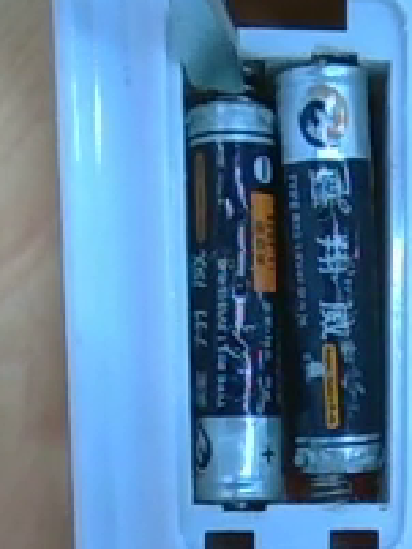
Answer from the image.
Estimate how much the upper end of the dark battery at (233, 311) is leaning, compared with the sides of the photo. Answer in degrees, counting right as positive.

0

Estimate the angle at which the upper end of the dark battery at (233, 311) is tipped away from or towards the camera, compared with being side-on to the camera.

4° away

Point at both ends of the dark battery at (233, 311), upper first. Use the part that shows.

(232, 99) and (235, 506)

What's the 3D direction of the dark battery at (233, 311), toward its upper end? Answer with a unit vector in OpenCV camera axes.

x=0.00, y=-0.99, z=0.10

